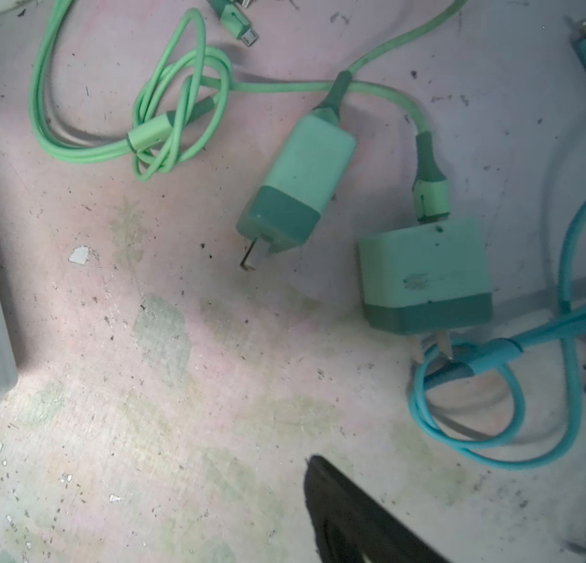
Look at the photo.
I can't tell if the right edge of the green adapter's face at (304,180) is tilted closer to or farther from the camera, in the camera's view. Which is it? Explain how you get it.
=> Normal (right, down, forward): (0.34, 0.01, -0.94)
Result: Farther
